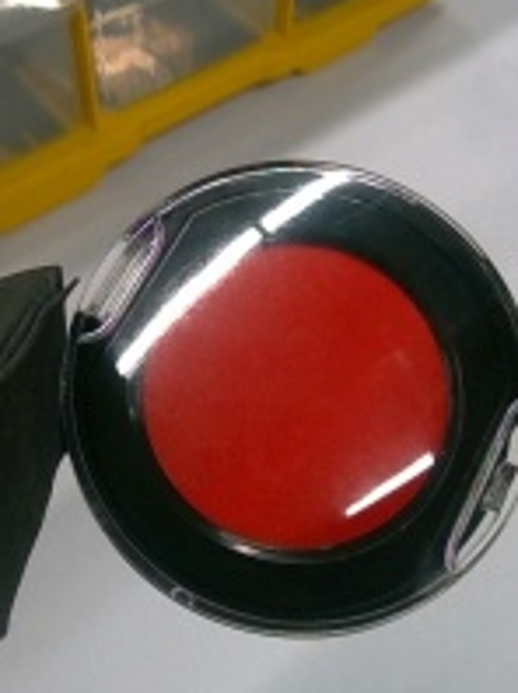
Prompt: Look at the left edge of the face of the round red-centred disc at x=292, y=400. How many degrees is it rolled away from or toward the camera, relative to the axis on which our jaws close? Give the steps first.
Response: Normal (right, down, forward): (0.06, -0.22, -0.97)
Line between the fingertips: (1.00, 0.00, 0.05)
Result: 1° toward the camera

